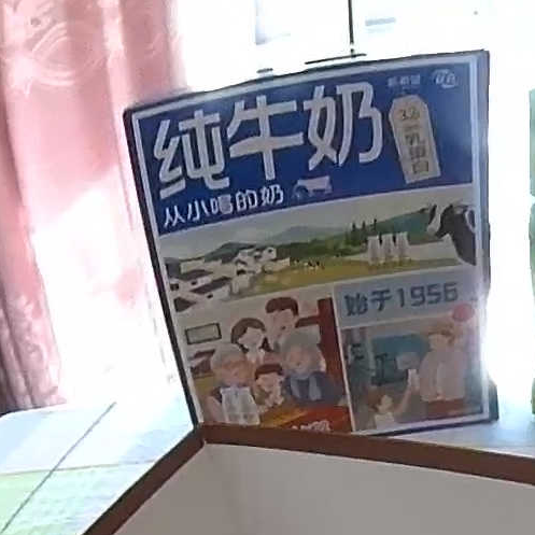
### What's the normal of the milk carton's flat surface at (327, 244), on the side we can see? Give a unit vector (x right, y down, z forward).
(-0.11, 0.31, -0.94)

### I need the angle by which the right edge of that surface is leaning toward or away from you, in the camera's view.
3° toward

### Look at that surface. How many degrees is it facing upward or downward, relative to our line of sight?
17° down

